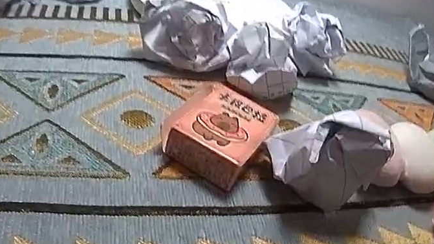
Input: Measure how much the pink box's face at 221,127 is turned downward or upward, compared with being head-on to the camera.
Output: 51° upward.
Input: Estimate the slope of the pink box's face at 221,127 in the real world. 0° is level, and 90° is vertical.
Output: 0°.
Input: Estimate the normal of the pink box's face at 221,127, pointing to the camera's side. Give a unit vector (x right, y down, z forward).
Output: (0.26, -0.76, -0.60)
